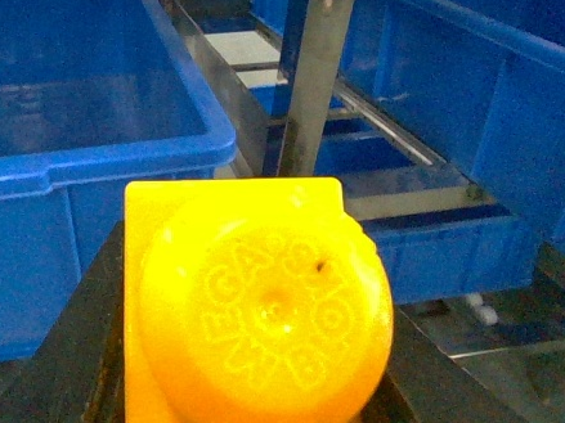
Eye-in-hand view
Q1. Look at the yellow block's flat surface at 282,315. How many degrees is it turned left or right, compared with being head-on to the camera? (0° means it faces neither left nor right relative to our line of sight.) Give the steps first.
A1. Normal (right, down, forward): [0.26, -0.15, -0.95]
Result: right by 15°

